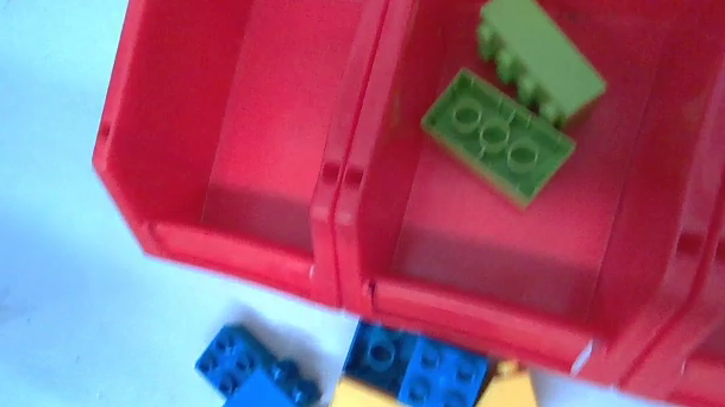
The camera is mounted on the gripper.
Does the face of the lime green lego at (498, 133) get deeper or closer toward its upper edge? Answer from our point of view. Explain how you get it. Normal (right, down, forward): x=-0.20, y=-0.18, z=-0.96
Result: deeper
